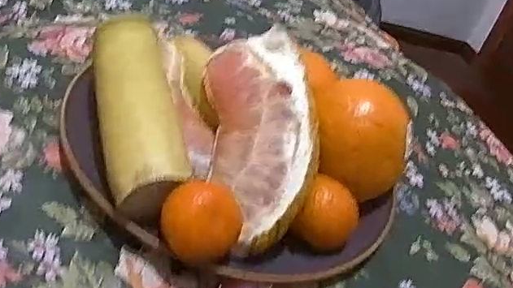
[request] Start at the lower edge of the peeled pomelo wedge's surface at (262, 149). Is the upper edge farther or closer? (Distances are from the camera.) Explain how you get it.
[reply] Normal (right, down, forward): [-0.35, -0.40, -0.85]
Result: farther
